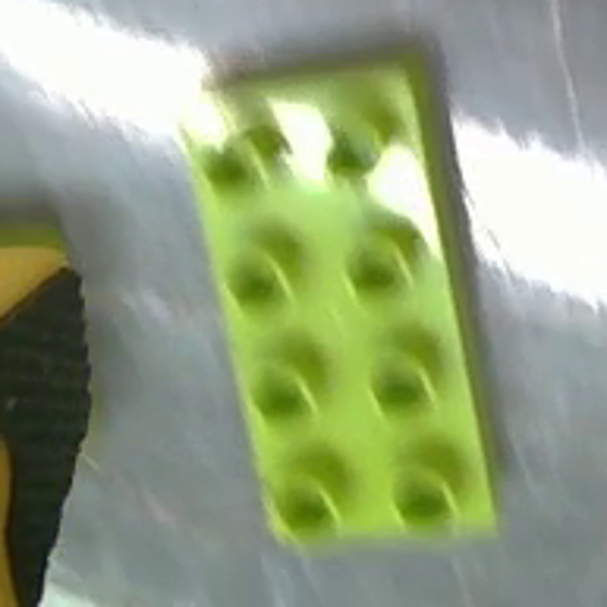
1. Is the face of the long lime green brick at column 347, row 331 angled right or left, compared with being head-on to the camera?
left
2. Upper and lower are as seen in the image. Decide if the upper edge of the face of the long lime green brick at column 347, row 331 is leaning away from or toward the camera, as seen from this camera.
toward the camera
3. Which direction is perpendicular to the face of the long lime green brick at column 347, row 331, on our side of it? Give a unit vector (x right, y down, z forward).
(-0.21, 0.45, -0.87)
